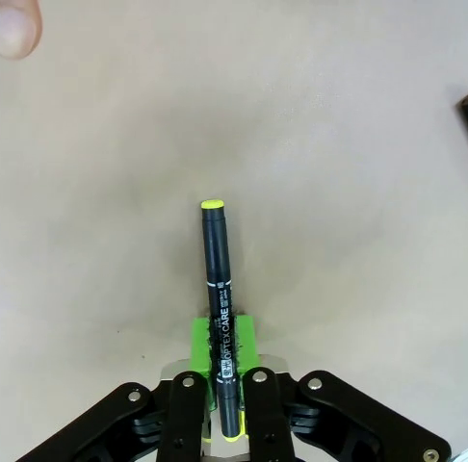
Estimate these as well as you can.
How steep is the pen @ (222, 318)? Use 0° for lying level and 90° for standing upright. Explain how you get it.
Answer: Ends: upper (213, 199); lower (230, 437)
Axis, lower to upper (right, down, forward): x=-0.07, y=-1.00, z=-0.02
Up: x=0.03, y=0.27, z=-0.96
Result: 14 deg
